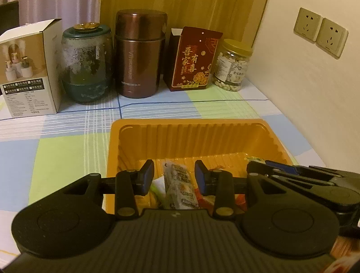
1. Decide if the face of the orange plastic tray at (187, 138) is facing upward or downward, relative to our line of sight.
down
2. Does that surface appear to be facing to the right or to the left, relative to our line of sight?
right
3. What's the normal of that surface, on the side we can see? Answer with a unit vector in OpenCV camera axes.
(0.23, 0.54, -0.81)
